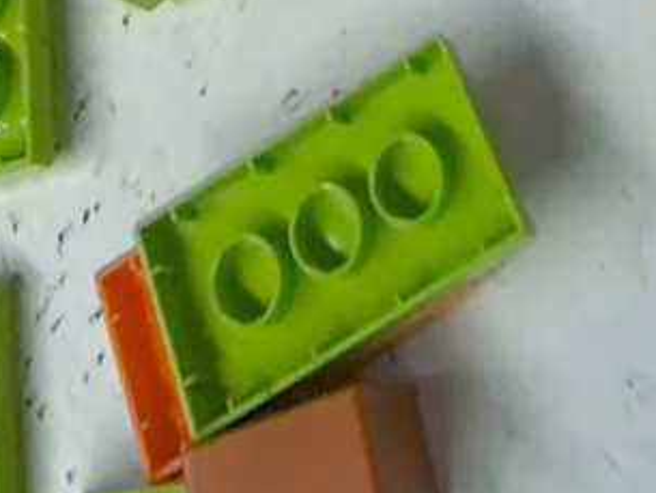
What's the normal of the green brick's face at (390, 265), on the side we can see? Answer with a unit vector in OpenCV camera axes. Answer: [-0.35, -0.05, -0.93]
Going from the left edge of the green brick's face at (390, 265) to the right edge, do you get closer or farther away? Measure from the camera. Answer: Closer.
